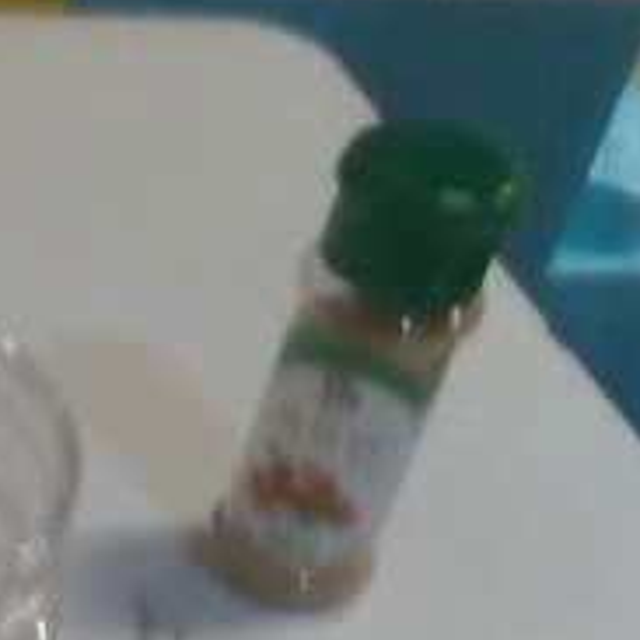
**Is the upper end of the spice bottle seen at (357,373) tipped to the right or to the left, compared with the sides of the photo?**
Right

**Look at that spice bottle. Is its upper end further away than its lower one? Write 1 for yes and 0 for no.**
0

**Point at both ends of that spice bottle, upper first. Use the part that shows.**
(448,128) and (272,602)

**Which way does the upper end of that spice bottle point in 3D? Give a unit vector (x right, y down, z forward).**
x=0.26, y=-0.86, z=-0.44

